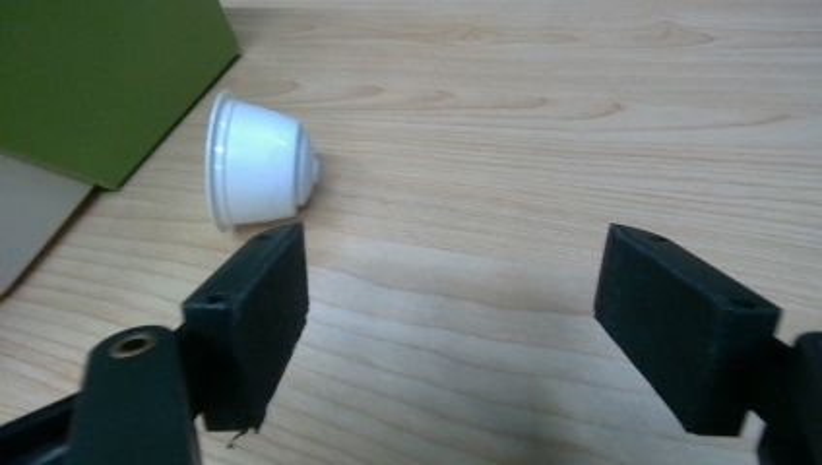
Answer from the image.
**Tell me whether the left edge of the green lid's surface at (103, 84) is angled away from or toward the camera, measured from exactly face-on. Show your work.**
Normal (right, down, forward): [0.95, 0.15, -0.26]
Result: toward the camera

